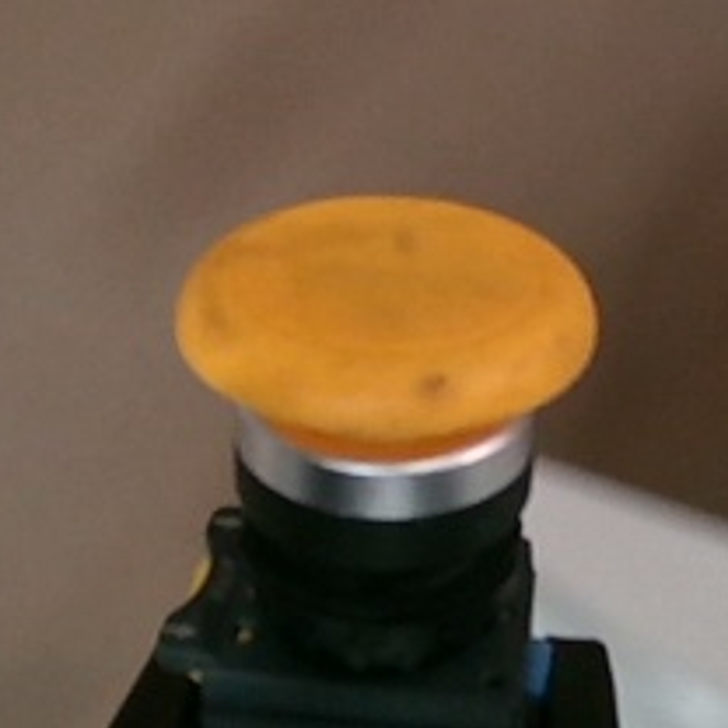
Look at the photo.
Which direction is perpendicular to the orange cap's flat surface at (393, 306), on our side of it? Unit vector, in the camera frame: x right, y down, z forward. (-0.02, -0.81, -0.59)
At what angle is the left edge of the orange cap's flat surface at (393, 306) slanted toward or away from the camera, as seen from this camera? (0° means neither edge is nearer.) Away by 1°.
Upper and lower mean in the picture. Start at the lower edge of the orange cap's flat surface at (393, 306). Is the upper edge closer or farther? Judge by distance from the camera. Farther.
